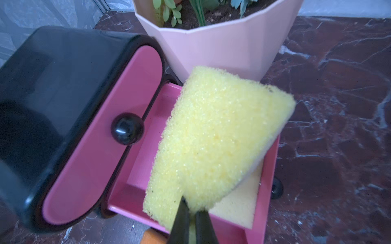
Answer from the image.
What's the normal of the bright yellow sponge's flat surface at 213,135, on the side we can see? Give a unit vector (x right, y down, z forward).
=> x=-0.46, y=-0.31, z=-0.83
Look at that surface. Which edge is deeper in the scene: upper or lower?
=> Upper.
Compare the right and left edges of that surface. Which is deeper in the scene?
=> Left.
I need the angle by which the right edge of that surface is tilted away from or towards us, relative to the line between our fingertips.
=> 29° towards.
